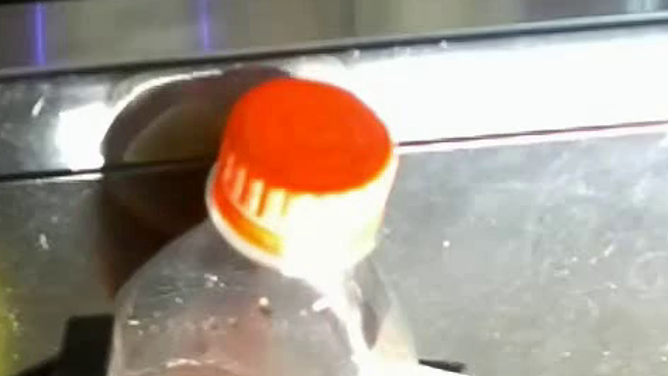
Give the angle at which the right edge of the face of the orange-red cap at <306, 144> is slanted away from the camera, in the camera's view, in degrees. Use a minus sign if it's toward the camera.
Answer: 7
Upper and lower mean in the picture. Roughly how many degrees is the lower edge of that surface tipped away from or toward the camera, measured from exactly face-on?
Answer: toward the camera by 44 degrees
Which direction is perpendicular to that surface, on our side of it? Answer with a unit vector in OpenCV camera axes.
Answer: [0.11, -0.66, -0.75]
